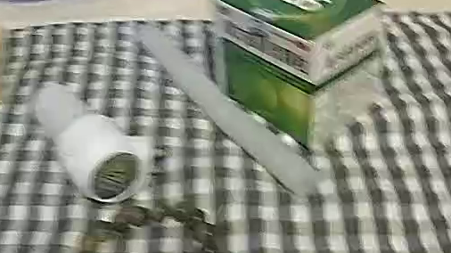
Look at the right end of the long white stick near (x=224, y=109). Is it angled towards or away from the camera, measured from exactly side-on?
towards the camera
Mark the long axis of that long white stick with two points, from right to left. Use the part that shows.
(x=308, y=192) and (x=137, y=30)
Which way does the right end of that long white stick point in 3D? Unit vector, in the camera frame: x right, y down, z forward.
[0.55, 0.53, -0.64]
